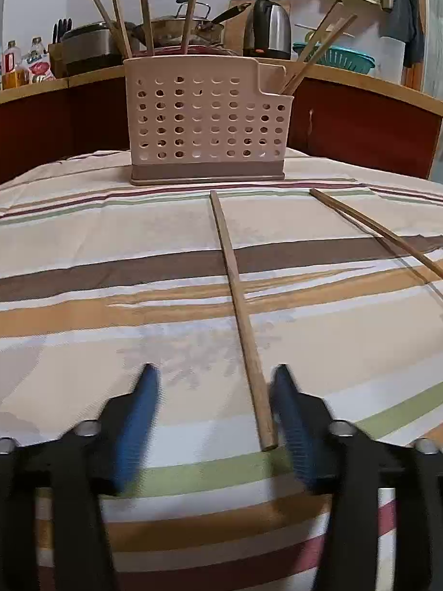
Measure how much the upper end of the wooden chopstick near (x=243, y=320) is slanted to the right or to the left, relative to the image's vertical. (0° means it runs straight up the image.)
13° left
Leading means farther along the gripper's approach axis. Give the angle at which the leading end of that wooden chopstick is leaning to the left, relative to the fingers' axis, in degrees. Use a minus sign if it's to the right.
7
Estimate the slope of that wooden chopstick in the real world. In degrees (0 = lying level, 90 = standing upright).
1°
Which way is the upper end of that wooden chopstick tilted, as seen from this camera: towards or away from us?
away
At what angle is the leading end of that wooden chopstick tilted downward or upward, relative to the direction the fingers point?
28° up
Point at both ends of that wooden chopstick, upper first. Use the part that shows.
(x=212, y=191) and (x=270, y=450)
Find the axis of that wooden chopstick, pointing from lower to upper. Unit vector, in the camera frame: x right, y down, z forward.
x=-0.12, y=-0.68, z=0.73
